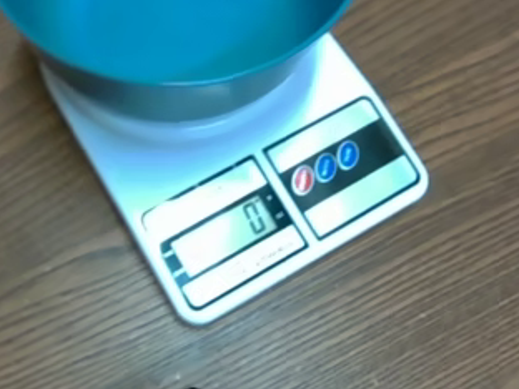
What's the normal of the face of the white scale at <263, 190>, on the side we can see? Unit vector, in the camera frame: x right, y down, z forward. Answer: [0.20, -0.28, -0.94]
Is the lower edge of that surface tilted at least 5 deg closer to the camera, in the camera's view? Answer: Yes
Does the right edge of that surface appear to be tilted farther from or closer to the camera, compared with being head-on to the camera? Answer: Farther
